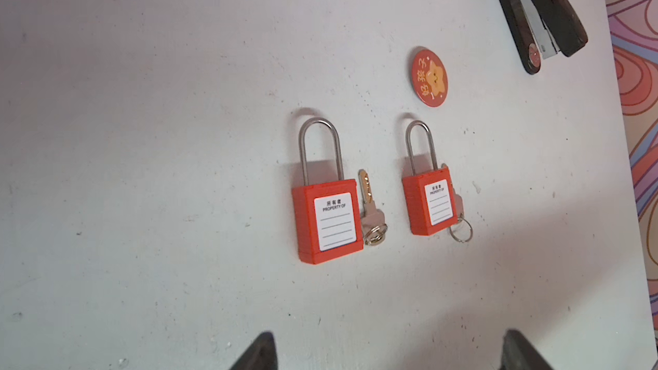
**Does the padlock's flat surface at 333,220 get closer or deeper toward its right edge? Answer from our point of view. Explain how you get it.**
Normal (right, down, forward): [0.50, -0.05, -0.87]
Result: Deeper.

